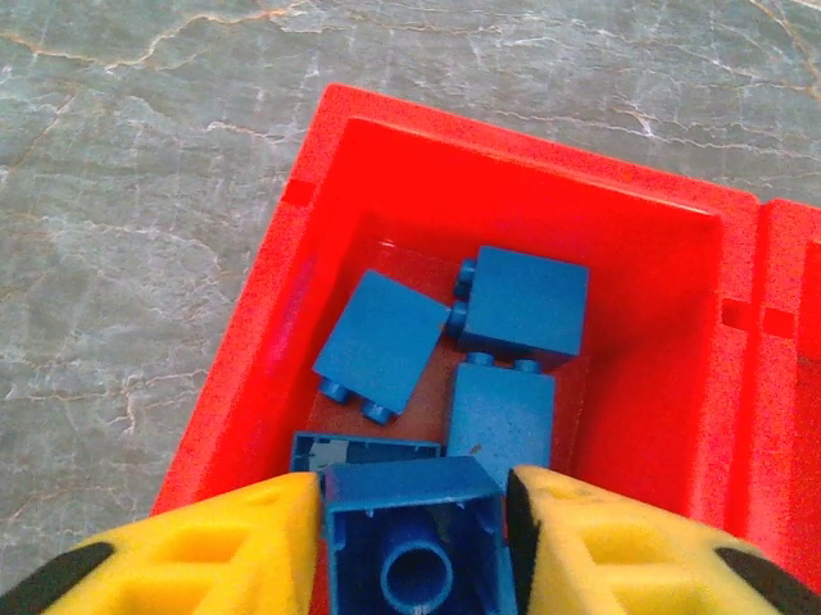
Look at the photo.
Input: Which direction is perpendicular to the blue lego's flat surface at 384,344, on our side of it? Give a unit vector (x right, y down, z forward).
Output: [0.04, -0.27, -0.96]
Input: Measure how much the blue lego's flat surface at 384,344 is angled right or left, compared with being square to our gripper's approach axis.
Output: 4° right
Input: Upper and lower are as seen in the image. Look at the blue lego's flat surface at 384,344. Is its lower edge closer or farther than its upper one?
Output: closer
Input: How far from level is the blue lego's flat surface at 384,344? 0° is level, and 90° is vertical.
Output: 1°
